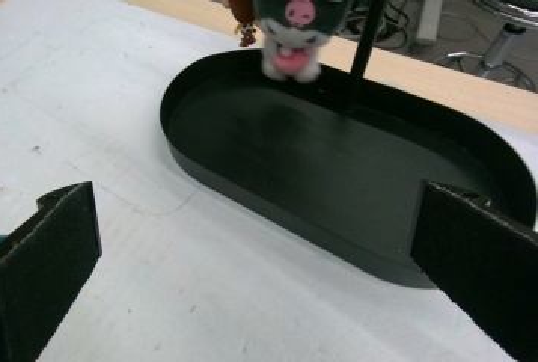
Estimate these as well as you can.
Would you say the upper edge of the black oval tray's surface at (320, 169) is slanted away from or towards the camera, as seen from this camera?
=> Away.
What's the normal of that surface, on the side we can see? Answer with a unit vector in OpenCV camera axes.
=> (0.04, -0.55, -0.83)
